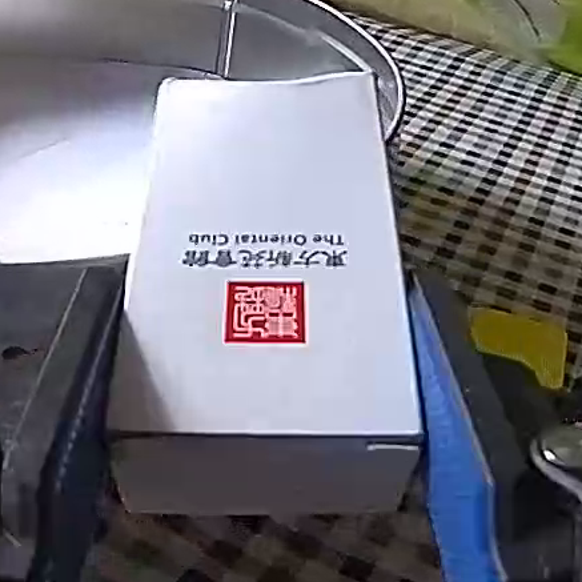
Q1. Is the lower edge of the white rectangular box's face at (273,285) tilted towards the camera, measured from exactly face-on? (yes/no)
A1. Yes.

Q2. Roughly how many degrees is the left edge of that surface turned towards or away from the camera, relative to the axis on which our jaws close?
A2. 1° away.

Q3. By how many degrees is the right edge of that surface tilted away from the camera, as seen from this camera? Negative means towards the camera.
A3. 0

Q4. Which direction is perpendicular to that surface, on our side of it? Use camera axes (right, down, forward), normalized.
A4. x=0.02, y=-0.61, z=-0.79

